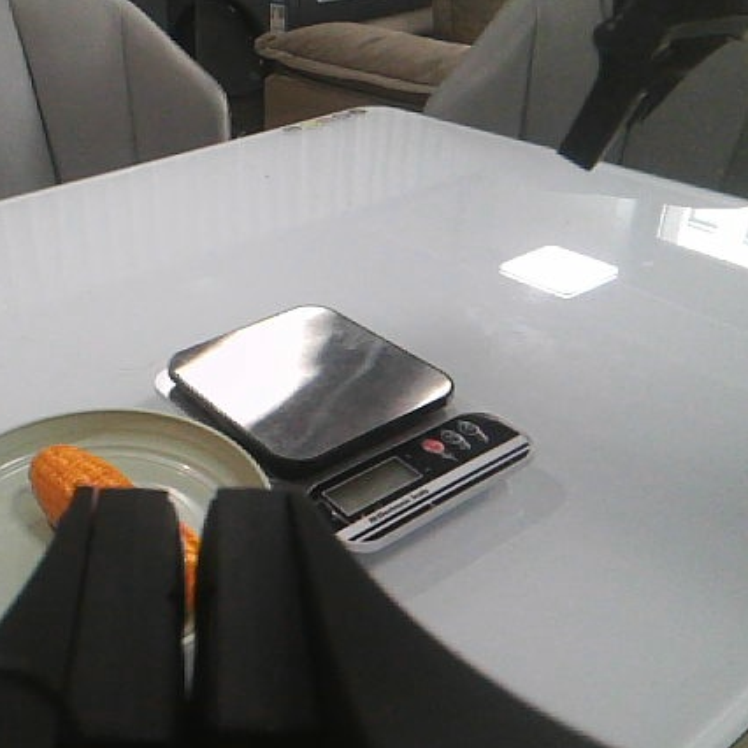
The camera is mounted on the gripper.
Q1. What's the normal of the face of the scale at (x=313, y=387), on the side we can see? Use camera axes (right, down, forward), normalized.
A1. x=0.07, y=-0.84, z=-0.54

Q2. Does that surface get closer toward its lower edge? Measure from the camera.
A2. yes

